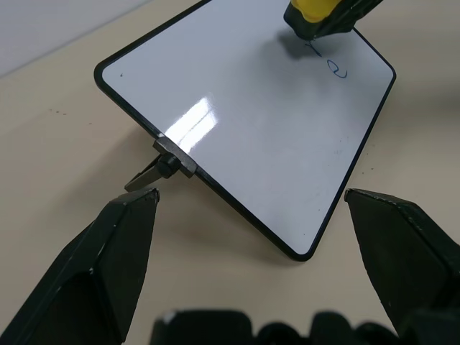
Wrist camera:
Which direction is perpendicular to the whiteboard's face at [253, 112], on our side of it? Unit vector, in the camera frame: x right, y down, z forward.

[0.41, -0.32, -0.85]

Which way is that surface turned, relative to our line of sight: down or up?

up

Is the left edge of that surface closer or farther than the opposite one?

closer

